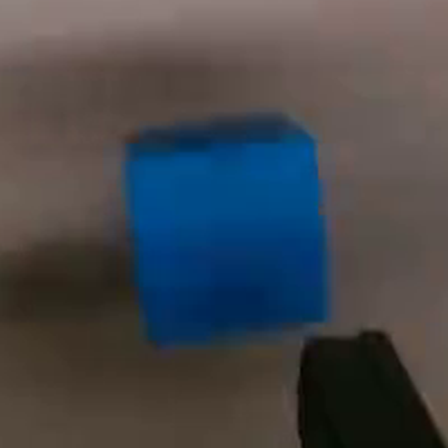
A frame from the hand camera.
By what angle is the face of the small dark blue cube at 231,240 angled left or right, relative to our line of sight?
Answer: 4° right
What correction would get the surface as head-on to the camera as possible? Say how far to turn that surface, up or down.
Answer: turn it 13° up
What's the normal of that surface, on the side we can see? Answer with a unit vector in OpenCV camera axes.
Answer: (0.06, 0.21, -0.97)
